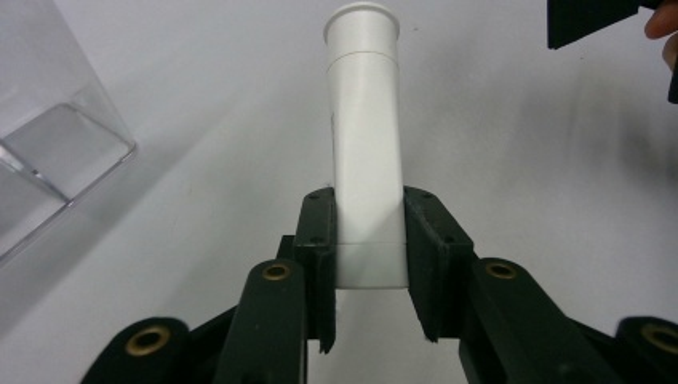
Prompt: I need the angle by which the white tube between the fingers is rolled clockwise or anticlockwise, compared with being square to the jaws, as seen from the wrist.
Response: 1 degree anticlockwise

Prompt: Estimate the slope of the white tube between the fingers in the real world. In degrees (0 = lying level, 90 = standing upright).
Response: 17 degrees

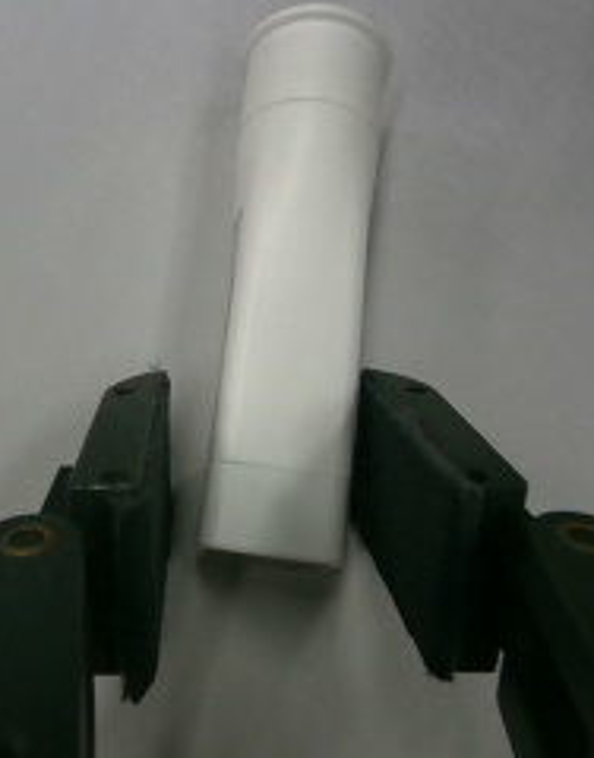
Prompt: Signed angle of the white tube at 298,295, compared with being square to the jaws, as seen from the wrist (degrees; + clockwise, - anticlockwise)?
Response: 9

